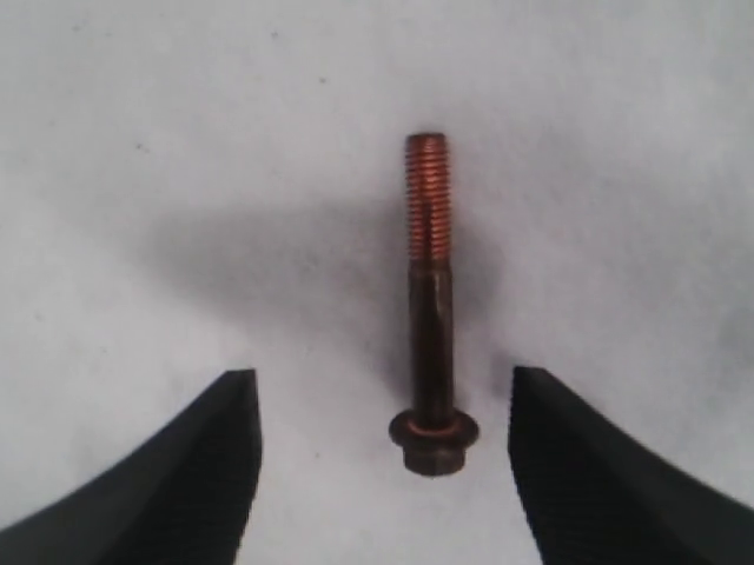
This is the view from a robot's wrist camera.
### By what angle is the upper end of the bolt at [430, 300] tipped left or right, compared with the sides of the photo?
1 degree left

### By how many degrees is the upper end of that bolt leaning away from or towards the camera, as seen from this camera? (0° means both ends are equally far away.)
11 degrees towards

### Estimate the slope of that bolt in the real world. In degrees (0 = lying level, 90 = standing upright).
8 degrees

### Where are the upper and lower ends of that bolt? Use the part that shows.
[426, 133] and [434, 476]

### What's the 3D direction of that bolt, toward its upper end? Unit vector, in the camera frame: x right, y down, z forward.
x=-0.03, y=-0.99, z=-0.15

